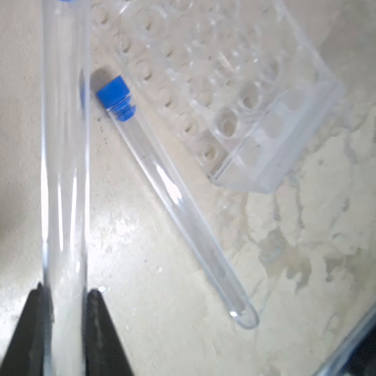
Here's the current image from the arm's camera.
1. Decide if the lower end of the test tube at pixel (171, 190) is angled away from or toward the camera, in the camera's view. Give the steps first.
Ends: lower (255, 326); upper (106, 84)
Axis, upper to lower (right, down, forward): [0.44, 0.76, 0.48]
Result: away
